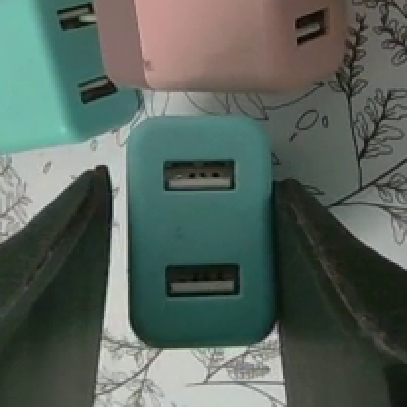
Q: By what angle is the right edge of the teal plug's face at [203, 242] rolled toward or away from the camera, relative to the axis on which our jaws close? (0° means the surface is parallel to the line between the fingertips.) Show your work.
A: Normal (right, down, forward): x=0.06, y=0.09, z=-0.99
Line between the fingertips: x=1.00, y=0.00, z=0.00
Result: 3° away
